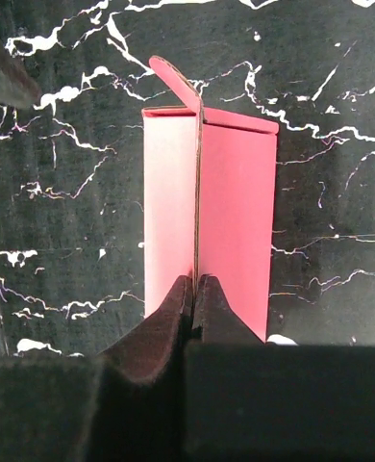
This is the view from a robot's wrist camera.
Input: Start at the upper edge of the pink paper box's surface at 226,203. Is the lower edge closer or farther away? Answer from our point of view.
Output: Farther away
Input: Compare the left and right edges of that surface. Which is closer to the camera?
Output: Left
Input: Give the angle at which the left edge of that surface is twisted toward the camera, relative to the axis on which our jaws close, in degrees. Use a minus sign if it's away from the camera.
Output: 63
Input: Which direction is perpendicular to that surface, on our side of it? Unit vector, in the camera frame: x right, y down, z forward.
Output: [0.86, 0.10, -0.50]
